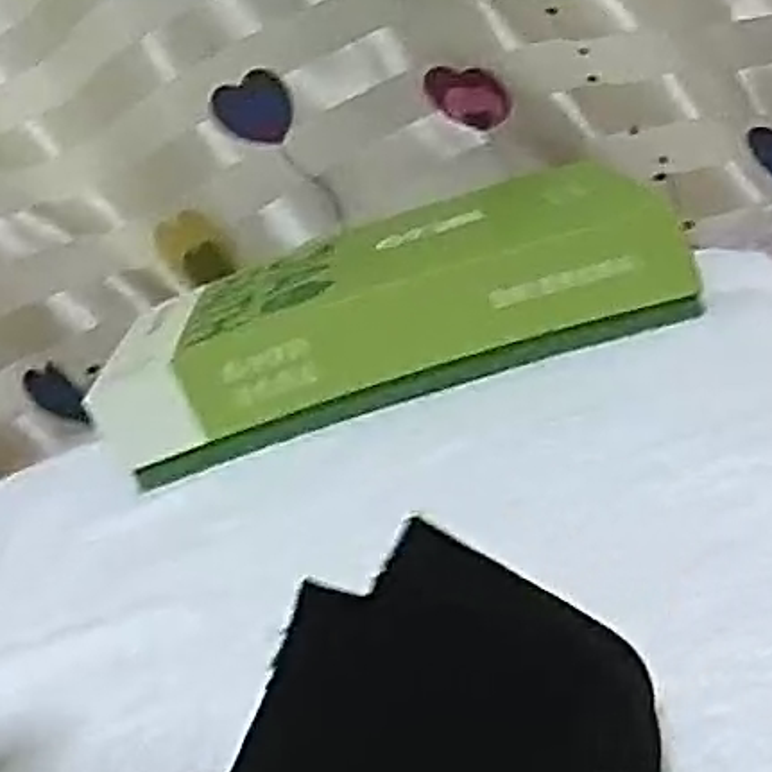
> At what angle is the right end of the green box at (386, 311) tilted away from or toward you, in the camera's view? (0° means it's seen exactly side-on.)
1 degree away
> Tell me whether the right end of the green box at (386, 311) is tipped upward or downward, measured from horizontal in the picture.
Up
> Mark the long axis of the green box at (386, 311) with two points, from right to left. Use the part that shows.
(681, 222) and (97, 427)
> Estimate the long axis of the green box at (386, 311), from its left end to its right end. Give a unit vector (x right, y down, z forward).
[0.93, -0.36, 0.00]
